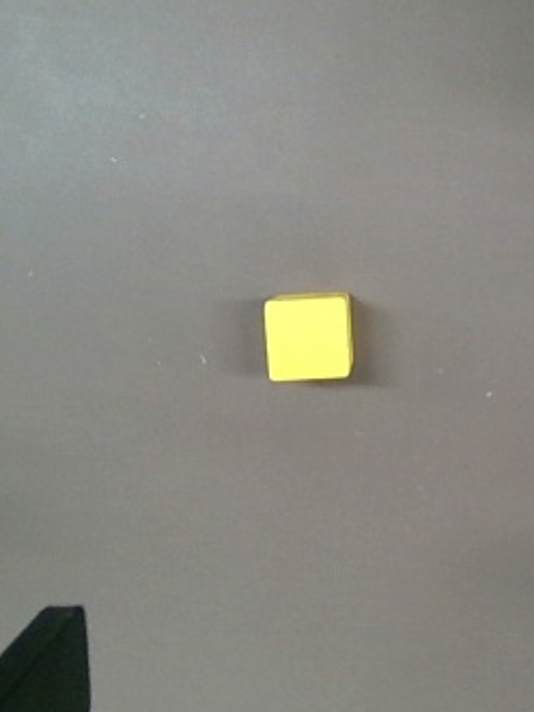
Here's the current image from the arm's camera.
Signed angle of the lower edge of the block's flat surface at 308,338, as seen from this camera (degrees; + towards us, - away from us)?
-7
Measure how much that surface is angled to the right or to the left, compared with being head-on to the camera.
Left by 7 deg.
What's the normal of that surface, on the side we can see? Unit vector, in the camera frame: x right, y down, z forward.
[-0.17, 0.14, -0.98]
